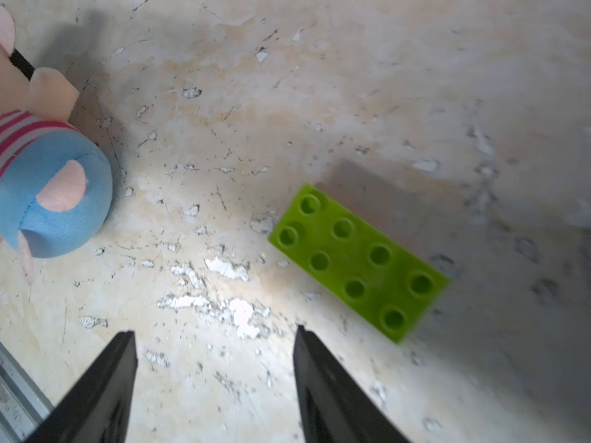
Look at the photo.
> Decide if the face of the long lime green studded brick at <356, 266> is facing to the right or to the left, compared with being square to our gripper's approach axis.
To the left.
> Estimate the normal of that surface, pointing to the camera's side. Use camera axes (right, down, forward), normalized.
(-0.06, 0.00, -1.00)
